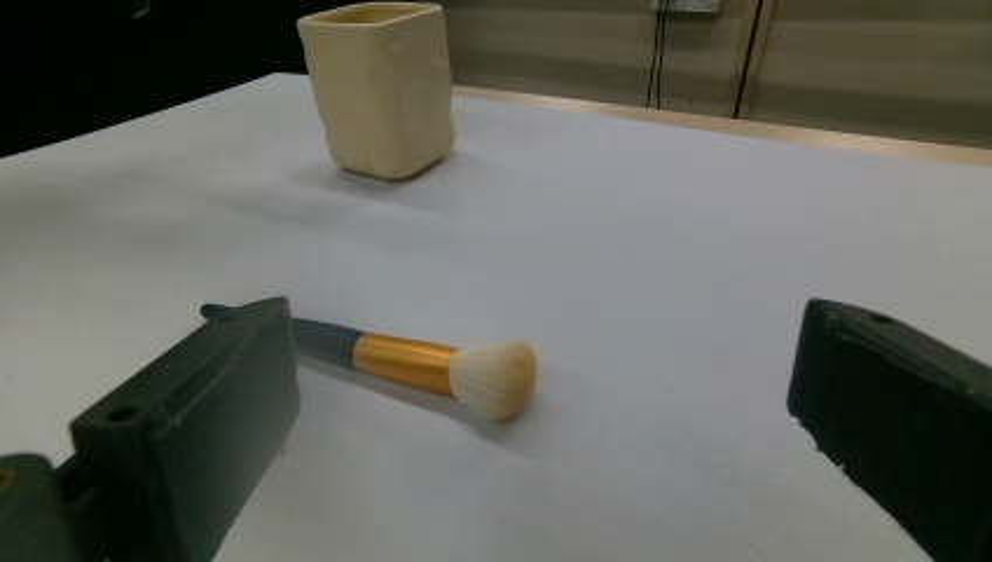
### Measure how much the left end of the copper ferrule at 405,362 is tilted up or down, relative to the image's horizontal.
Up by 13 deg.

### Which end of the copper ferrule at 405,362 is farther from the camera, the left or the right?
The left end.

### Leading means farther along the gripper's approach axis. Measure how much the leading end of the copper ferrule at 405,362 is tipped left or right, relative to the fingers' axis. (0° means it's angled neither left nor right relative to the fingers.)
Left by 68 deg.

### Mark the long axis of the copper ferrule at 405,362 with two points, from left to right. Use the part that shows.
353,350 and 456,373

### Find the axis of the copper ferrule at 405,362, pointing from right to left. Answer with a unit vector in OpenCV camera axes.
[-0.93, -0.14, 0.35]

